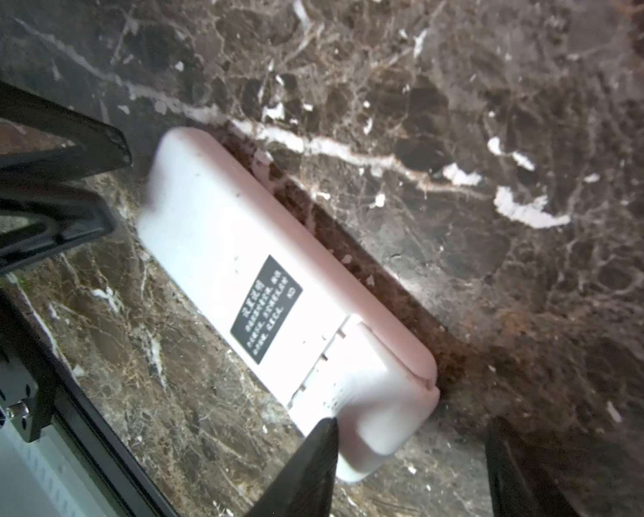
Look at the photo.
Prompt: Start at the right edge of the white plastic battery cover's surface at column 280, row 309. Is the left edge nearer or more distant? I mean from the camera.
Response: more distant

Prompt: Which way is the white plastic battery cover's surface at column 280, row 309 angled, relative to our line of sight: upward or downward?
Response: down

